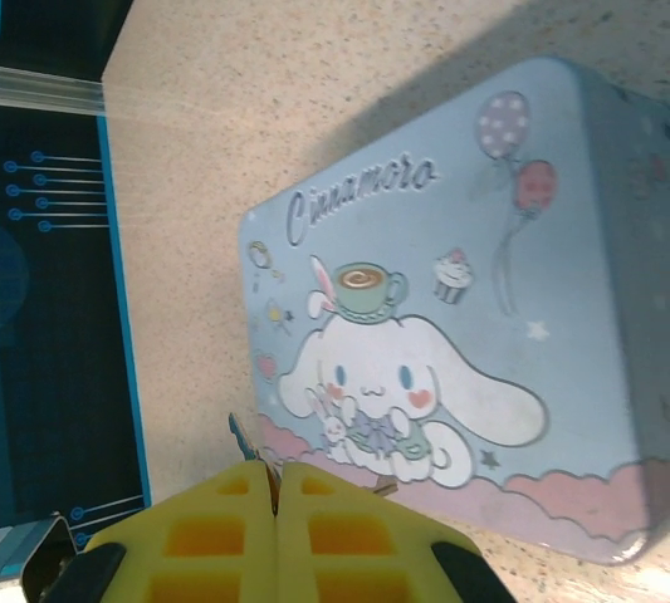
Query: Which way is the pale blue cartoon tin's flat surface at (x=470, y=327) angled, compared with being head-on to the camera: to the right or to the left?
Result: to the left
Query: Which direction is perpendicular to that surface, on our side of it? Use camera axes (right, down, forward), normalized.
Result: (-0.77, 0.08, -0.63)
